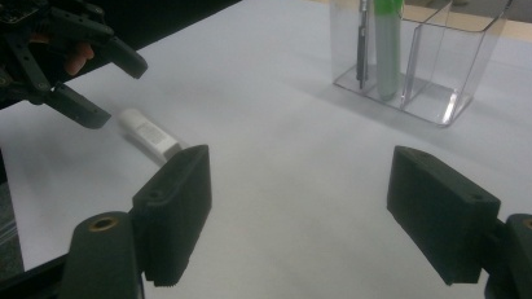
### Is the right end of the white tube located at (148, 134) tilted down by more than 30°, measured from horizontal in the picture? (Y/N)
Y

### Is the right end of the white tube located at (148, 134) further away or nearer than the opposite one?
Nearer

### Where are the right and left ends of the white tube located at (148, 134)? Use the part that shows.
(174, 155) and (120, 112)

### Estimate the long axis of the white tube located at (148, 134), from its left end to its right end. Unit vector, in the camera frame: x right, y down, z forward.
x=0.73, y=0.44, z=-0.53

